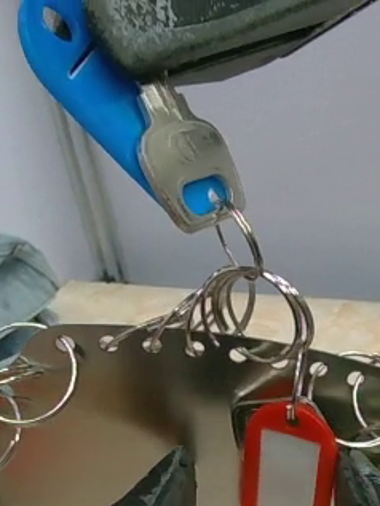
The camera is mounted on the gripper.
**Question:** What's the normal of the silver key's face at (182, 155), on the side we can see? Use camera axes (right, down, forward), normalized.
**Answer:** [0.61, -0.15, -0.78]

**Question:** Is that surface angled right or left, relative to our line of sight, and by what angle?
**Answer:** 39° right

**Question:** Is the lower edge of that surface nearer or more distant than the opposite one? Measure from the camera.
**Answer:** nearer

